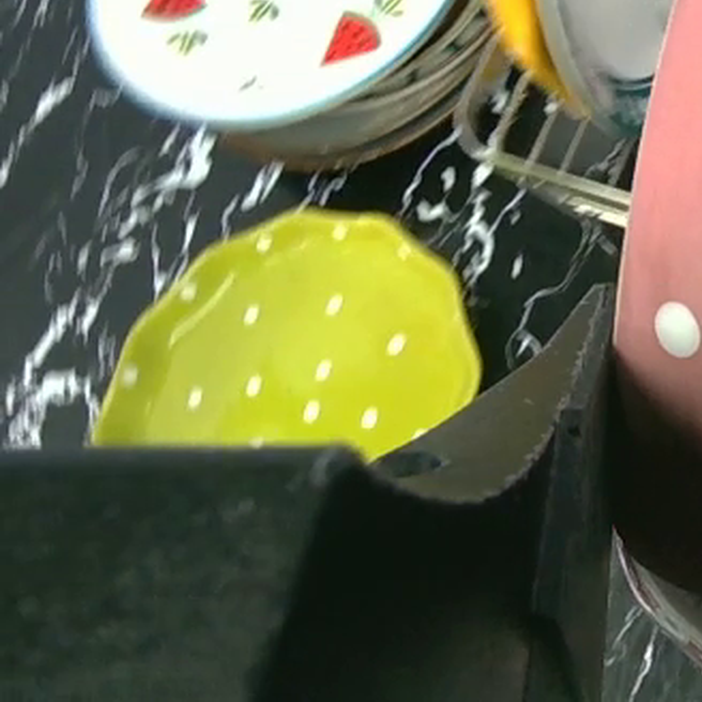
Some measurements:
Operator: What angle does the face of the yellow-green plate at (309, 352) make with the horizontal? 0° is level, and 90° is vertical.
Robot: 2 deg
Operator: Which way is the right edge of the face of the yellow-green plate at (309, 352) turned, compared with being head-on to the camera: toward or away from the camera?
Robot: Toward
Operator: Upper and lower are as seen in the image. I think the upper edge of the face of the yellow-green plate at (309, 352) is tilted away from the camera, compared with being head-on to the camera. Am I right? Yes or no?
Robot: Yes
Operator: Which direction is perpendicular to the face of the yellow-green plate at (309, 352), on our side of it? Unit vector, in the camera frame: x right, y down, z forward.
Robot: x=-0.49, y=-0.23, z=-0.84
